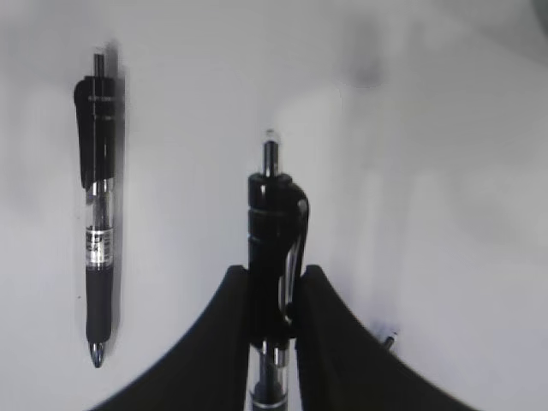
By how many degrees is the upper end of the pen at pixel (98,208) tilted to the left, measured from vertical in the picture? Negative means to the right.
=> 1
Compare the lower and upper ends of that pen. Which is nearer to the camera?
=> the upper end
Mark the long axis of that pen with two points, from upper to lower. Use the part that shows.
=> (94,53) and (100,367)
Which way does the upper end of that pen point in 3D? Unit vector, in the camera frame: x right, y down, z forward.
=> (0.09, -0.95, -0.30)
